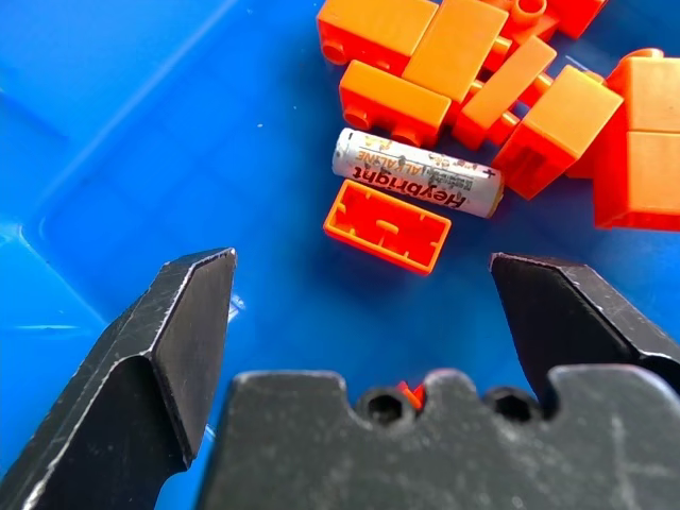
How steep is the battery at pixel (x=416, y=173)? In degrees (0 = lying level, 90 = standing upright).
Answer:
2 deg
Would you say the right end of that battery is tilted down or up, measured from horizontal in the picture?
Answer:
Down
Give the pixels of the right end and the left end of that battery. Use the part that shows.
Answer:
(x=500, y=202) and (x=336, y=145)
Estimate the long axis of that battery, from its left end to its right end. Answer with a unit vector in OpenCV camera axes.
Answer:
[0.94, 0.34, -0.08]
